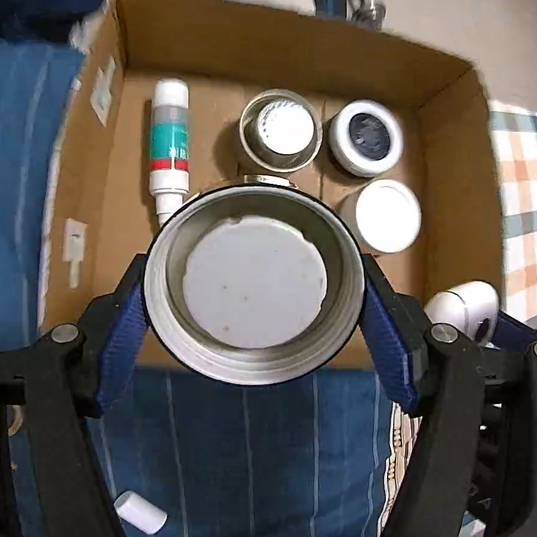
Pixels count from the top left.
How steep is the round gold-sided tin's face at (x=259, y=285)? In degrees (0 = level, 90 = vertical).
10°
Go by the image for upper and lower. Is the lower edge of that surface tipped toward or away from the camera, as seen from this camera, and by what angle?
6° away
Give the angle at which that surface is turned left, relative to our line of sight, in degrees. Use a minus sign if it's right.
-3
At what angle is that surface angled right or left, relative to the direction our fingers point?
1° right
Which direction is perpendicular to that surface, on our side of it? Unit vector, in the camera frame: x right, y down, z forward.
x=0.08, y=0.07, z=-0.99
